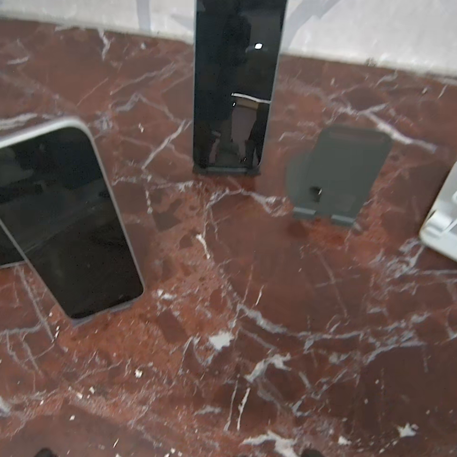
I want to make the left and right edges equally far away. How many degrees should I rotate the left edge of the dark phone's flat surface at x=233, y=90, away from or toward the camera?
turn it 2 degrees away from the camera
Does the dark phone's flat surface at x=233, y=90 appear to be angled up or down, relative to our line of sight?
down
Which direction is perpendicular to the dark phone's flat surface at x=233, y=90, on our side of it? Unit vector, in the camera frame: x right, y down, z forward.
(0.01, 0.55, -0.84)
